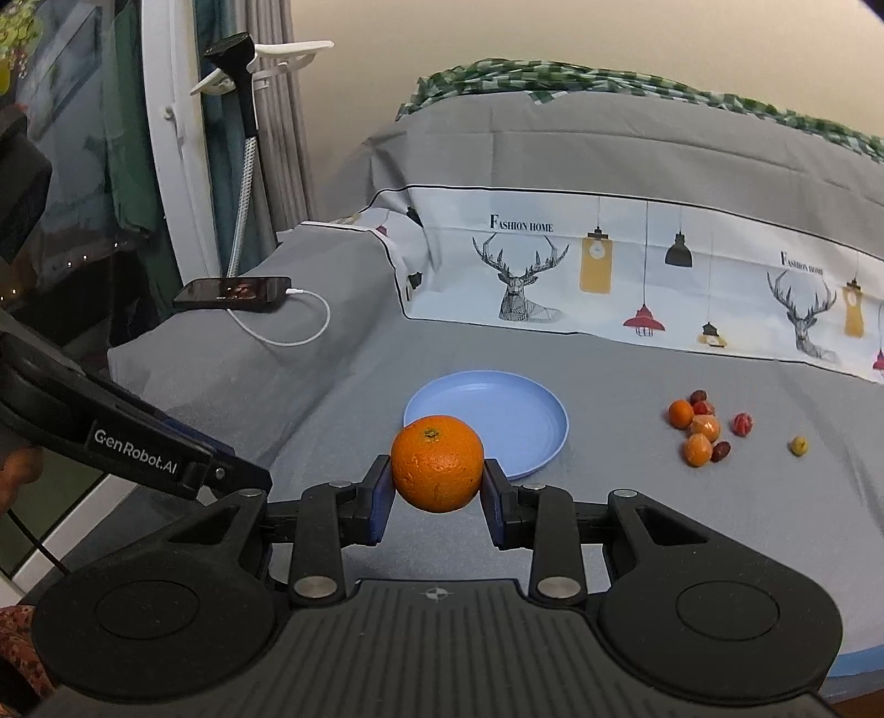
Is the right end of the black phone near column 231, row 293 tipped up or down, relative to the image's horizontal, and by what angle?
1 deg down.
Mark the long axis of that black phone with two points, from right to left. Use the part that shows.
column 291, row 295 and column 173, row 293
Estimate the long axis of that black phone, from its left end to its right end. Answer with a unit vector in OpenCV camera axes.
[1.00, 0.07, 0.03]
